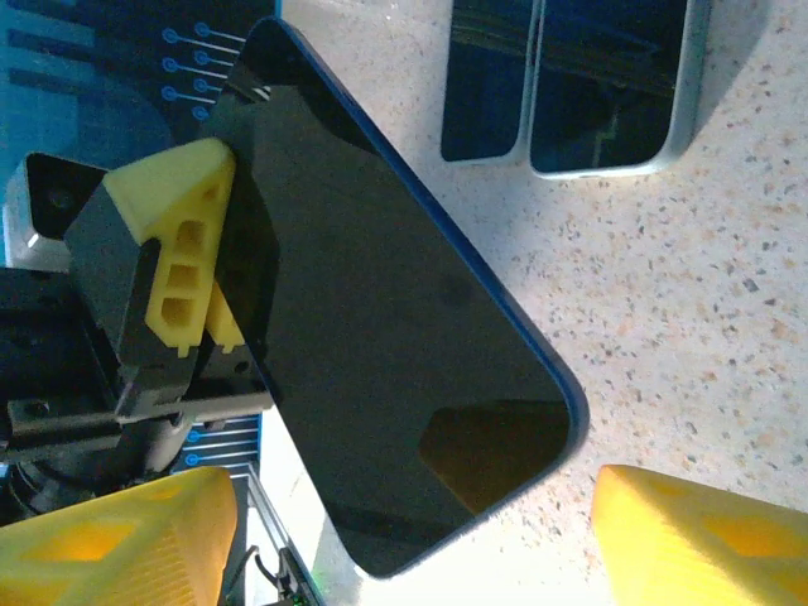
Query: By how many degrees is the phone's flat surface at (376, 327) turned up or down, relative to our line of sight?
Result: Down by 4 degrees
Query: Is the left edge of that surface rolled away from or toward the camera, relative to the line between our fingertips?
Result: Away from the camera
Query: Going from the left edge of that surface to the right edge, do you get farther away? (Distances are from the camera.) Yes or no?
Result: No
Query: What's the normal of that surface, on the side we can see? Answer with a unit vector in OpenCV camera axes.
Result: (-0.68, 0.01, -0.73)
